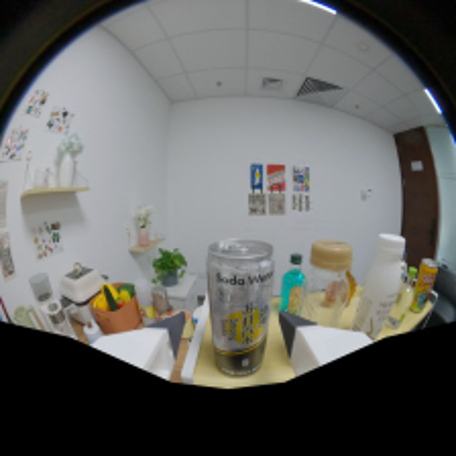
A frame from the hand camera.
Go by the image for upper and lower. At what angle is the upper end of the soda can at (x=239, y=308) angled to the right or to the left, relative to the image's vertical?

0°

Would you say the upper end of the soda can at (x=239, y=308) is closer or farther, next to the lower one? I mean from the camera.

closer

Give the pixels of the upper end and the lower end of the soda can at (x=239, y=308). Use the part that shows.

(x=238, y=238) and (x=238, y=375)

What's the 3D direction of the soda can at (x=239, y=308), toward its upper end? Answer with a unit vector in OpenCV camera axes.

[-0.02, -0.99, -0.14]

